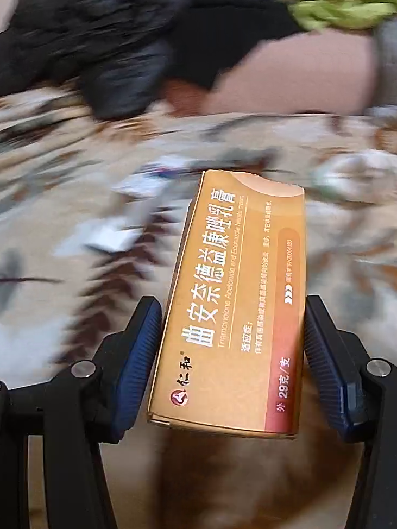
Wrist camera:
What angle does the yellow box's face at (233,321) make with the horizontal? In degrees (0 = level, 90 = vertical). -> 17 degrees
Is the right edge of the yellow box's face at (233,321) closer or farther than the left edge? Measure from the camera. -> farther
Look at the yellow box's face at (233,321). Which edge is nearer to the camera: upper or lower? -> lower
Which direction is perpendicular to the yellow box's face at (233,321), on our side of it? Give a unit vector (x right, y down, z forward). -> (0.14, -0.50, -0.85)
